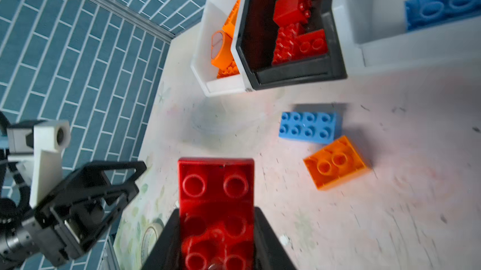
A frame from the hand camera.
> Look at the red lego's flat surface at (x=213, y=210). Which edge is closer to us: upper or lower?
upper
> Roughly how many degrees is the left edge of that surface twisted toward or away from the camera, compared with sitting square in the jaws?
3° away
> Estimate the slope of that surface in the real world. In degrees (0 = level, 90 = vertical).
52°
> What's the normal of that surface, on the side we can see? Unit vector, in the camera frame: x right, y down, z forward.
x=0.08, y=0.15, z=-0.99
